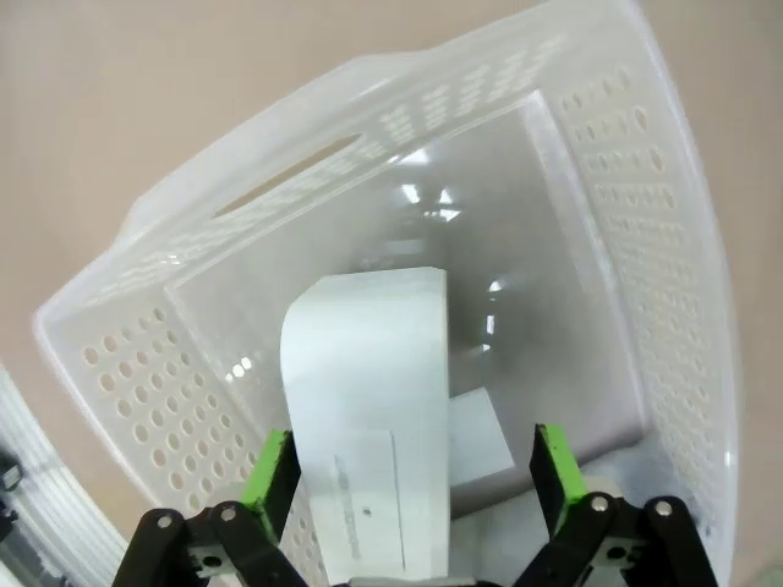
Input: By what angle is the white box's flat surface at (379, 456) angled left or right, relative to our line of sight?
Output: 6° left
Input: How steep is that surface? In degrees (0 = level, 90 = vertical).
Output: 2°
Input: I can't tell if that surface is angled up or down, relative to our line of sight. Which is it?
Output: down
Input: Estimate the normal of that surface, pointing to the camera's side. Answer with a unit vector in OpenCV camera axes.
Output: x=-0.06, y=0.24, z=-0.97
